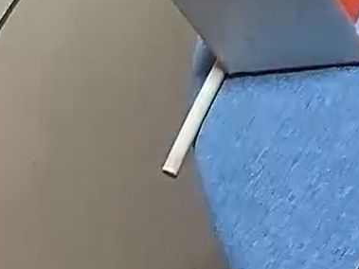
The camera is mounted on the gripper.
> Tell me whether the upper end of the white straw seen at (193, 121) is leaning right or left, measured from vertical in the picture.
right
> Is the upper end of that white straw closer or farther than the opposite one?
farther
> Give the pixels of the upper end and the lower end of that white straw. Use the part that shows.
(221, 66) and (168, 176)
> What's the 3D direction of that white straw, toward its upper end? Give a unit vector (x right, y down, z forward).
x=0.43, y=-0.81, z=0.39
